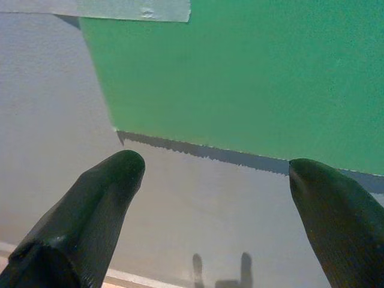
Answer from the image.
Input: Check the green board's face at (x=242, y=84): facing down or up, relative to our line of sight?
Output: Down
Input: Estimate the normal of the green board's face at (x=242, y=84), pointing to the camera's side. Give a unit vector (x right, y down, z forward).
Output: [-0.21, 0.73, -0.65]
